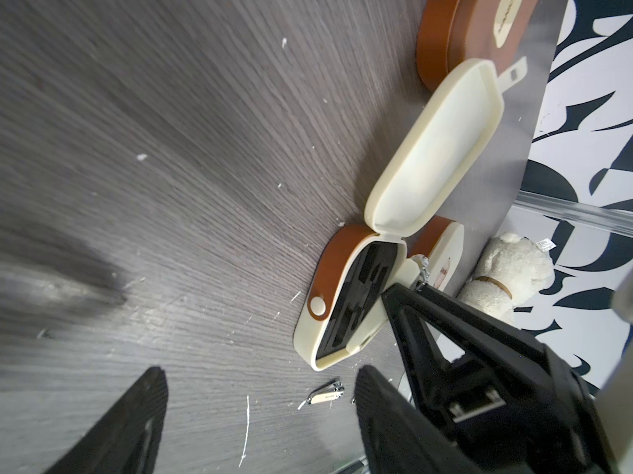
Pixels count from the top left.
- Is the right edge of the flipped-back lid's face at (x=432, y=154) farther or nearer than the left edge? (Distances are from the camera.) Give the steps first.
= Normal (right, down, forward): x=0.66, y=0.58, z=-0.48
Result: farther
